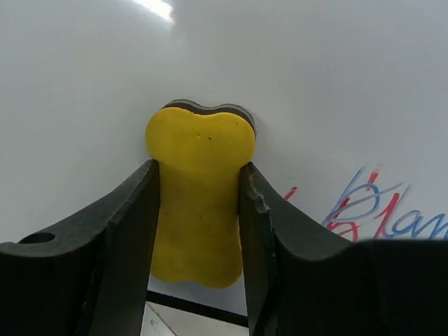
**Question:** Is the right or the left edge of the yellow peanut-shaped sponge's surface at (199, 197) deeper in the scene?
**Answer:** the left edge

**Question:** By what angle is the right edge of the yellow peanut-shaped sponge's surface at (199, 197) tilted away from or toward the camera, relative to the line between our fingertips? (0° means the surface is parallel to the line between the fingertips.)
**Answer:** 6 degrees toward the camera

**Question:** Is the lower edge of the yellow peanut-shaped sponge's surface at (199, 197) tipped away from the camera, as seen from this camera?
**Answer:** yes

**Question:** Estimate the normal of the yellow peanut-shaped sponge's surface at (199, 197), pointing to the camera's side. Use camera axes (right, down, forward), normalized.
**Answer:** (-0.08, 0.38, -0.92)

